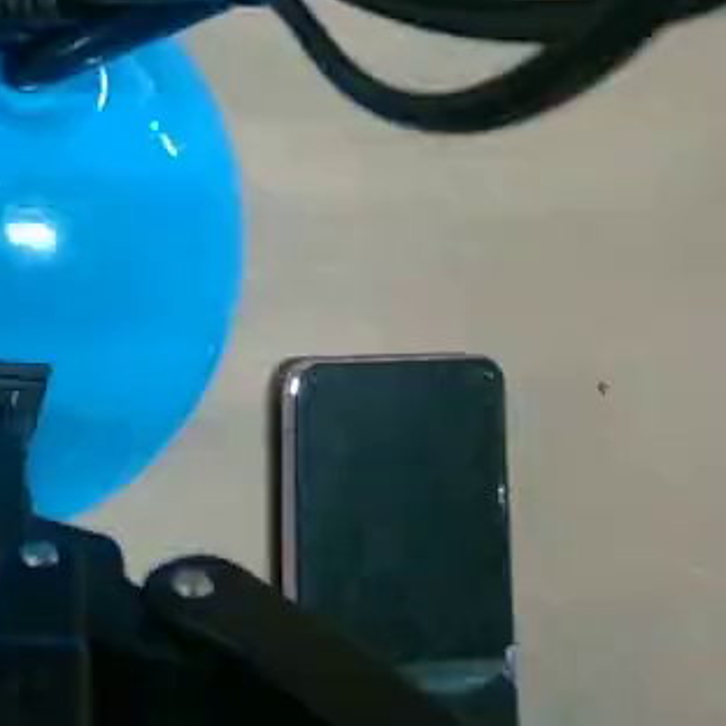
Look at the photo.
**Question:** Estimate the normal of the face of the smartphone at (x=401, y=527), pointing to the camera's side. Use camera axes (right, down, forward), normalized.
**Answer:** [0.66, 0.07, -0.75]

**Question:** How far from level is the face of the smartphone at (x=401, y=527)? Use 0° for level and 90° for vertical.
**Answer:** 2°

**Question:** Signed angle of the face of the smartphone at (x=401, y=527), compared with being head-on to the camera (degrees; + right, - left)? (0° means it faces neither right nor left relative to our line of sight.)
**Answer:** 43

